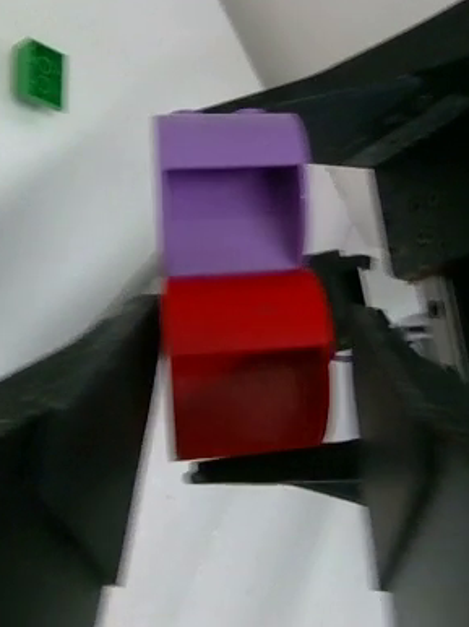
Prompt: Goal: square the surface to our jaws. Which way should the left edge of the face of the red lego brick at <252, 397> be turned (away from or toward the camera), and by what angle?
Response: turn it 9 degrees away from the camera

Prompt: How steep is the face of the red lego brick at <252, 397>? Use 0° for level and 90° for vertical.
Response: 59 degrees

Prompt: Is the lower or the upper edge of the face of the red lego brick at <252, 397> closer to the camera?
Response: the upper edge

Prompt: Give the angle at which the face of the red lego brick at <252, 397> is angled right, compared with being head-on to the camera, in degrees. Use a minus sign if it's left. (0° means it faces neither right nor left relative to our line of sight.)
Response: 8

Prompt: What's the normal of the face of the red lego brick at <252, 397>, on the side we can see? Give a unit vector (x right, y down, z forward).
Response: (0.08, 0.49, -0.87)

